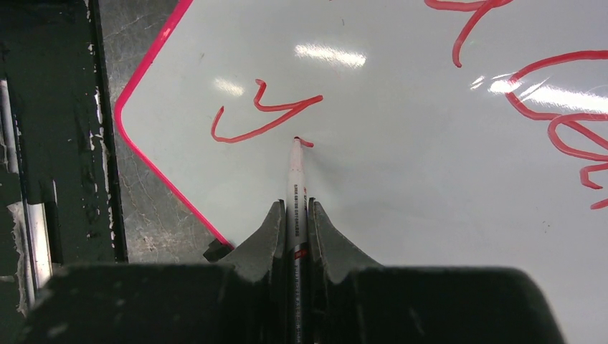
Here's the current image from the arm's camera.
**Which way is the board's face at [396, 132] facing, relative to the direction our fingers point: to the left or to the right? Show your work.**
Normal (right, down, forward): [-0.30, 0.46, -0.84]
Fingers: [0.00, -0.77, 0.63]
Result: Left.

